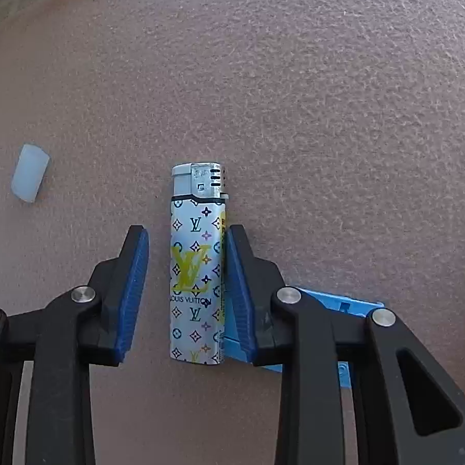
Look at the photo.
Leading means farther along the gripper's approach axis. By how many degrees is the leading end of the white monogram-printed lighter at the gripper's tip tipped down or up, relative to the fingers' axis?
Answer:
up by 62°
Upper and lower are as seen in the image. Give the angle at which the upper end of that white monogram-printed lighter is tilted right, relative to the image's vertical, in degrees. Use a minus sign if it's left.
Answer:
2
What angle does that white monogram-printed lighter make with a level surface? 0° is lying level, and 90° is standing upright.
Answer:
2°
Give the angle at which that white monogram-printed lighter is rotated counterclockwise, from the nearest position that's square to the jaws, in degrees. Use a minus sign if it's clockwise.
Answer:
-2
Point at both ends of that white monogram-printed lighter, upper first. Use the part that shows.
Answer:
<200, 162> and <193, 364>
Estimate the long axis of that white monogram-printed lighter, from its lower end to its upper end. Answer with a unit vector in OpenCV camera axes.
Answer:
(0.02, -1.00, -0.01)
